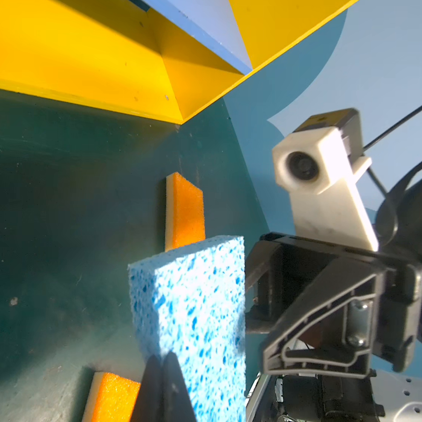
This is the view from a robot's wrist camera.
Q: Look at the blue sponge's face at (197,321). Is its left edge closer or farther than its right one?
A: closer
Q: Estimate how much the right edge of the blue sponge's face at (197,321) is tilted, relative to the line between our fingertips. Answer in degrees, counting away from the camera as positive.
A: 39
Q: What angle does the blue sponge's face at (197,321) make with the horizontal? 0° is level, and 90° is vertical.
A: 21 degrees
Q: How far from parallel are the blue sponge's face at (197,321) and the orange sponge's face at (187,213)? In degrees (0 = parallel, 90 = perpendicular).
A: 20 degrees
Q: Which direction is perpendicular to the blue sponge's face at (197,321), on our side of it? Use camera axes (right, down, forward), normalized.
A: [0.78, 0.04, -0.63]
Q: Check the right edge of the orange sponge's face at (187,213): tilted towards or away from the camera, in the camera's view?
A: away from the camera
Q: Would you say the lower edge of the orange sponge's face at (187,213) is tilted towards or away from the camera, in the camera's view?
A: towards the camera
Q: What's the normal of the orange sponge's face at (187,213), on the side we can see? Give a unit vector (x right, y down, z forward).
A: [0.83, -0.27, -0.49]
